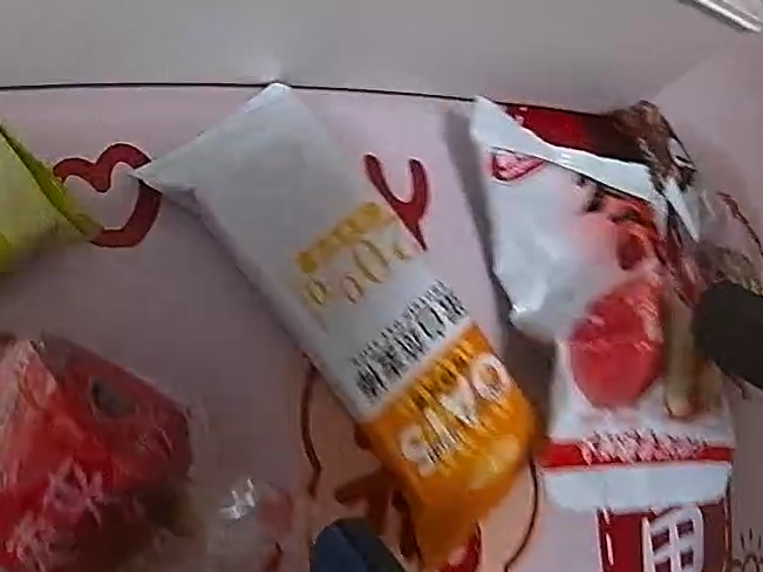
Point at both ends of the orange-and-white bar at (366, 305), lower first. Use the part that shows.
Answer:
(501, 513) and (210, 110)
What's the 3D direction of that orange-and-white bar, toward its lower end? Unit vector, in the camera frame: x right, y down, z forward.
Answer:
x=0.61, y=0.79, z=0.03
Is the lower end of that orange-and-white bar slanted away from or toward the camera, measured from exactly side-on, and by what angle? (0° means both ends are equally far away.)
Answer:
Away by 2°.
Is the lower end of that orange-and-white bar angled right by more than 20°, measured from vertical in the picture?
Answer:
Yes.
